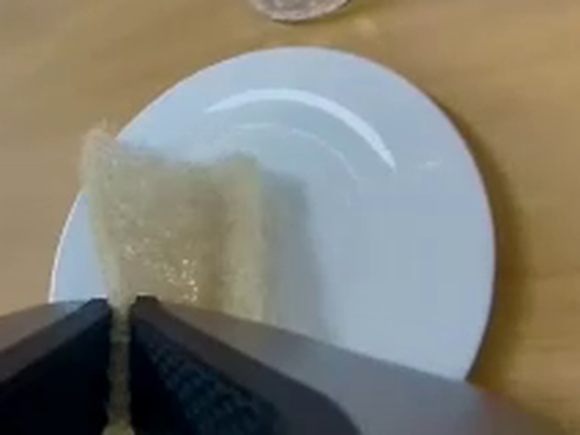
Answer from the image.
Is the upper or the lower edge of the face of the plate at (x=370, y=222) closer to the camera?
the lower edge
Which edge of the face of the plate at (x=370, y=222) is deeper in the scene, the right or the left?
the left edge
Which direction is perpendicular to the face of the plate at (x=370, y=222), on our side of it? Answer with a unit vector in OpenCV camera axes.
[-0.42, -0.28, -0.86]
